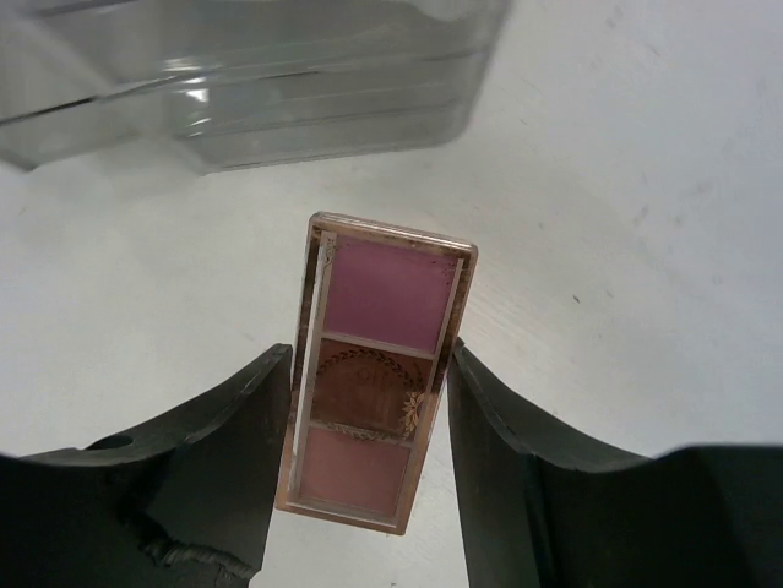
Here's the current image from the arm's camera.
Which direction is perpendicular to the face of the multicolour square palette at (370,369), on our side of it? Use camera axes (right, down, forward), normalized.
(-0.04, 0.27, -0.96)

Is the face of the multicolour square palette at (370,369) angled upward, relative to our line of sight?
No

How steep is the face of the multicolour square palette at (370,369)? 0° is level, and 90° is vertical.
19 degrees

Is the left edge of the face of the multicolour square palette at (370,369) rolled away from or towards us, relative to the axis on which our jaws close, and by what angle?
Away by 2 degrees

